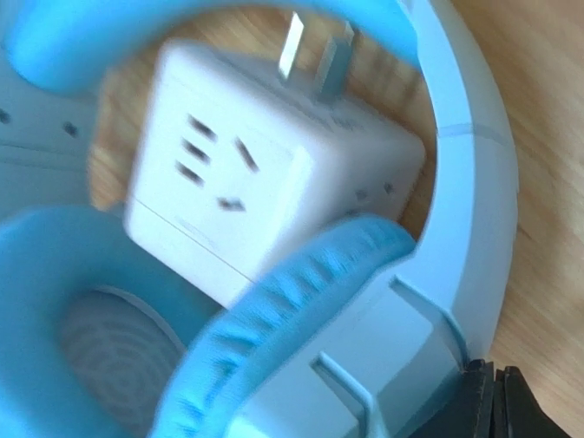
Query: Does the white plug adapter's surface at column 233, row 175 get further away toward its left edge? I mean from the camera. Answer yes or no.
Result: Yes
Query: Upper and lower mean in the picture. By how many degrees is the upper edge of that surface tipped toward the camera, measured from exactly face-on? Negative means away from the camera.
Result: 3
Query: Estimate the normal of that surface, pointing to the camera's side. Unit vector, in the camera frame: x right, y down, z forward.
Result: x=-0.58, y=0.09, z=-0.81
